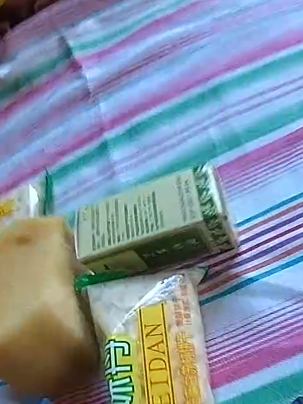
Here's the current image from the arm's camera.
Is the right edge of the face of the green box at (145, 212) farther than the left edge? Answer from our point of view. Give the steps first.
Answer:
Normal (right, down, forward): [-0.40, -0.52, -0.75]
Result: No.
